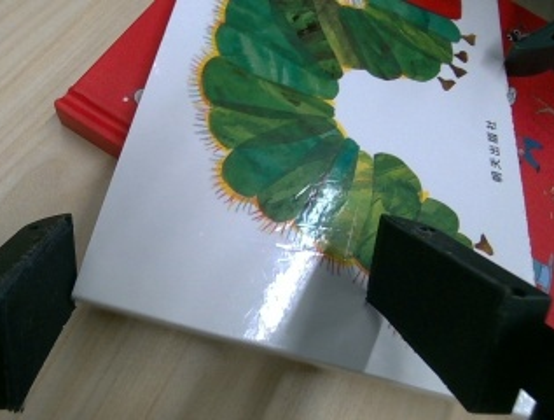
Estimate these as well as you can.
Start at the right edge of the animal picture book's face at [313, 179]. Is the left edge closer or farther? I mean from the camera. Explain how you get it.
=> Normal (right, down, forward): x=0.34, y=-0.33, z=-0.88
Result: Closer
